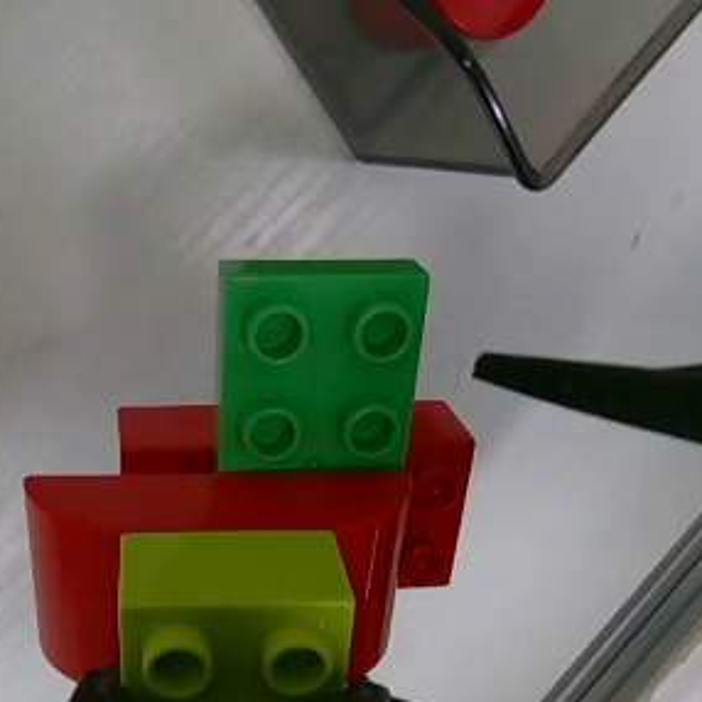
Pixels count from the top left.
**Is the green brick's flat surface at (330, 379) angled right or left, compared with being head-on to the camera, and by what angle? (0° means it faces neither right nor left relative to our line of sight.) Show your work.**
Normal (right, down, forward): [0.21, 0.28, -0.94]
Result: right by 11 degrees

